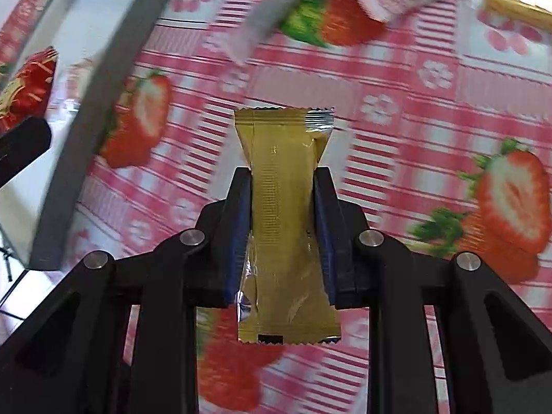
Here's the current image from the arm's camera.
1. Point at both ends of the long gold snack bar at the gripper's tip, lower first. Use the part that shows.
x=285, y=344 and x=280, y=108
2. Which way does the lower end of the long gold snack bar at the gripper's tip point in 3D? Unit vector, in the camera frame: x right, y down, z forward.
[0.01, 0.97, -0.25]
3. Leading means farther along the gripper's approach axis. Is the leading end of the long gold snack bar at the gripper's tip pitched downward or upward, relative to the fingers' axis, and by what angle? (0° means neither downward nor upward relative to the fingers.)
up by 41 deg
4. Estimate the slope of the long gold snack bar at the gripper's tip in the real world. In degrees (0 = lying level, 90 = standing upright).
8 deg
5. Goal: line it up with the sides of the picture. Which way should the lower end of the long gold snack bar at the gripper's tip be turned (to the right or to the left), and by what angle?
turn it left by 1 deg
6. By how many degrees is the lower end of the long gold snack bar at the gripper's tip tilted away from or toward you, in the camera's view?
toward by 12 deg
